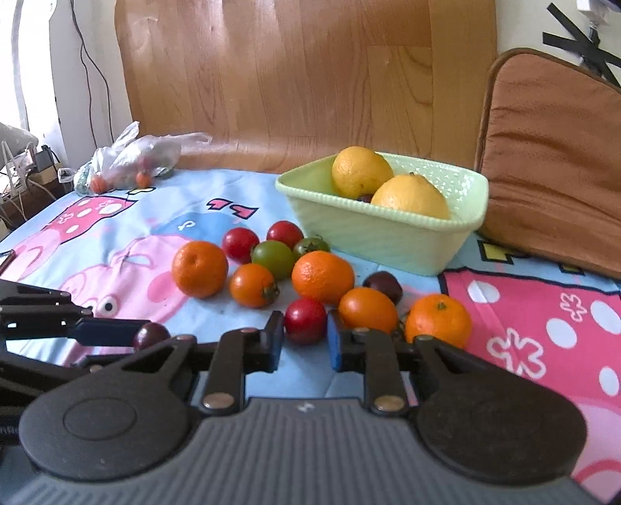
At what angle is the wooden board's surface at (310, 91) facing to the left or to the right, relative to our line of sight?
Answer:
left by 25°
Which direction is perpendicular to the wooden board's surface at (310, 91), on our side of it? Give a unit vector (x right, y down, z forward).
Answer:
[-0.42, 0.57, -0.71]
